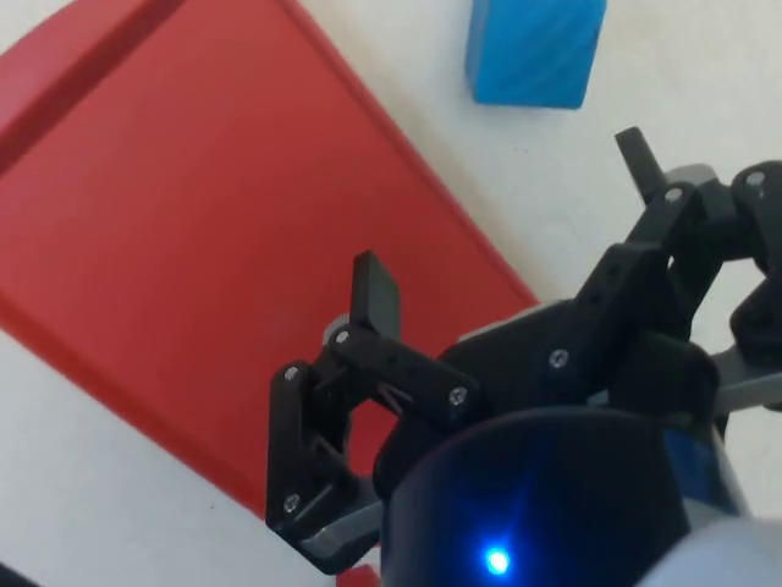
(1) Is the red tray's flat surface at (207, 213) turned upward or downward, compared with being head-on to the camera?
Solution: down
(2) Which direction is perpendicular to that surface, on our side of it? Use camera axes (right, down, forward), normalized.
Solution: x=0.02, y=0.56, z=-0.83
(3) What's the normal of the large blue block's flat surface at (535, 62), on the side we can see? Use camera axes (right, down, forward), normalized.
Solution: x=-0.02, y=0.57, z=-0.82
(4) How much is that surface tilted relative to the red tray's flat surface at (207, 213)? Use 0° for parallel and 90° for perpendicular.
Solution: 2 degrees
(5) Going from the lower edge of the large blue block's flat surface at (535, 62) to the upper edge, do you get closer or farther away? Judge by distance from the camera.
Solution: closer
